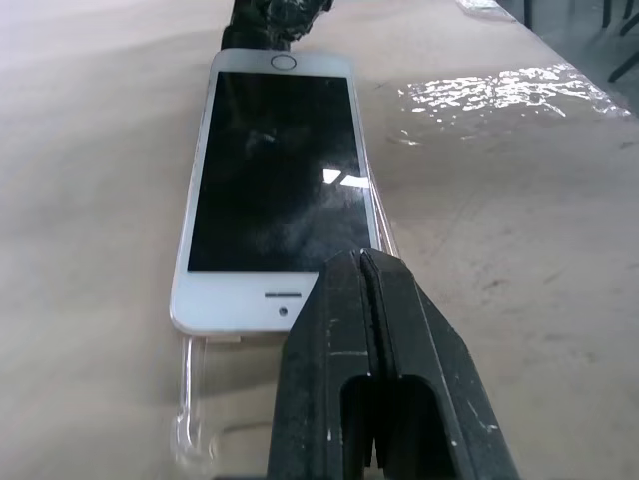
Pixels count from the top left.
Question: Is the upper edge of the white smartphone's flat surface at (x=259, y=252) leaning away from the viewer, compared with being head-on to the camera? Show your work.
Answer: Normal (right, down, forward): x=0.04, y=-0.57, z=-0.82
Result: Yes.

